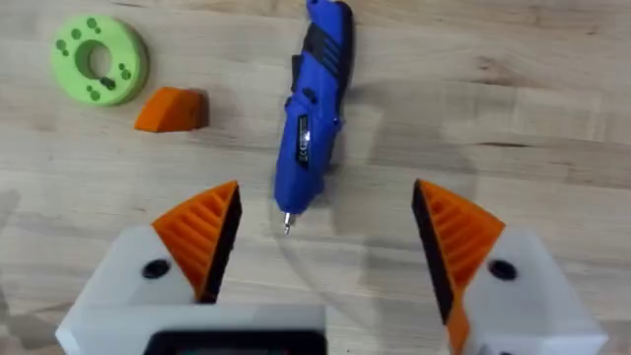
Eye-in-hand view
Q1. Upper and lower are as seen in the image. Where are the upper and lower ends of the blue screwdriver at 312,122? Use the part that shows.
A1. 340,1 and 286,234

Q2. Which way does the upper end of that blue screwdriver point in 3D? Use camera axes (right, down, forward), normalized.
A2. x=0.23, y=-0.97, z=-0.11

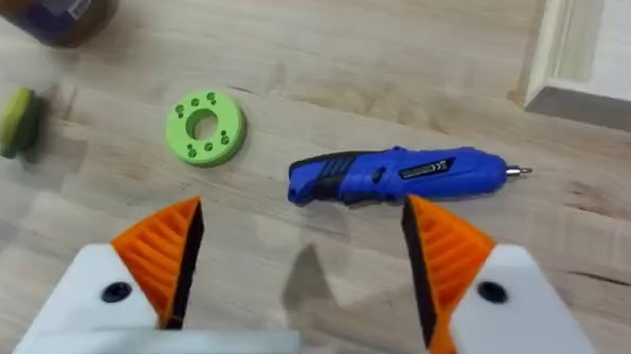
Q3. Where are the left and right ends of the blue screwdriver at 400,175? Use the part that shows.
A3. 287,180 and 532,170

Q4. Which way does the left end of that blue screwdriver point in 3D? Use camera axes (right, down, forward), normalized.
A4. x=-0.99, y=0.04, z=0.15

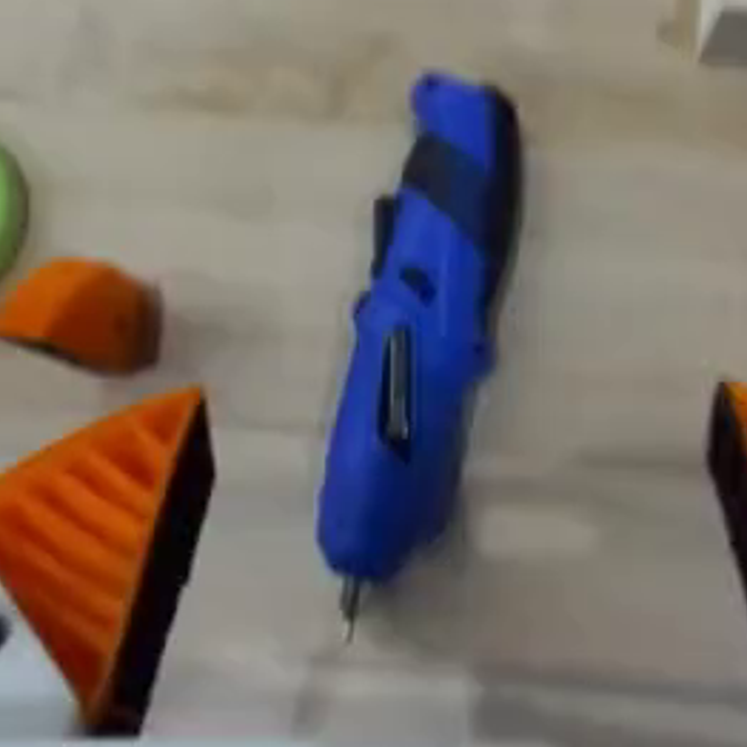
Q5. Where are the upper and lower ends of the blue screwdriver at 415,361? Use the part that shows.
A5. 479,83 and 351,641

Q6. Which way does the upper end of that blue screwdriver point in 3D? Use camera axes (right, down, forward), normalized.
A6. x=0.23, y=-0.96, z=0.17

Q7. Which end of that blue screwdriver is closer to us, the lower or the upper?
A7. Lower

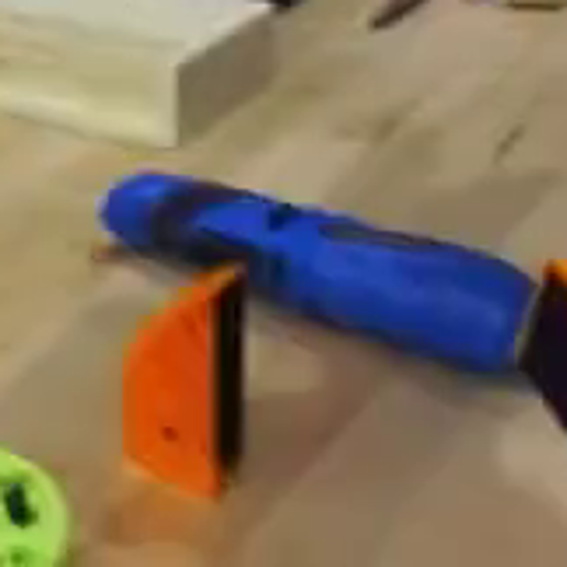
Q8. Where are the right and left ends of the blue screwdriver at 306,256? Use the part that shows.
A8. 524,329 and 107,189

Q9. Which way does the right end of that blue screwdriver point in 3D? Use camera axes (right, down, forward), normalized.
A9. x=0.81, y=0.30, z=-0.50

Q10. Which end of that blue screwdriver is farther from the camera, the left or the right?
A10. Left

